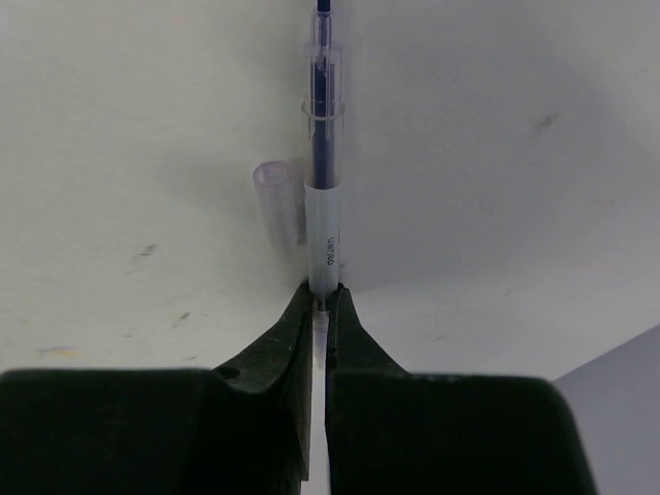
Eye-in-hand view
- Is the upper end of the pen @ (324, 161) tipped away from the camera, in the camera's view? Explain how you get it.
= Ends: upper (323, 0); lower (324, 302)
Axis, lower to upper (right, down, forward): (0.01, -0.72, -0.70)
Result: no
